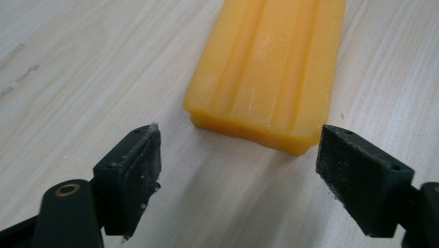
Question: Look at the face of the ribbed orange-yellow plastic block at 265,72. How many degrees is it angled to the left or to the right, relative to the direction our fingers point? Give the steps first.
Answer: Normal (right, down, forward): (-0.04, -0.36, -0.93)
Fingers: (0.00, -0.30, 0.95)
Result: 3 degrees to the left

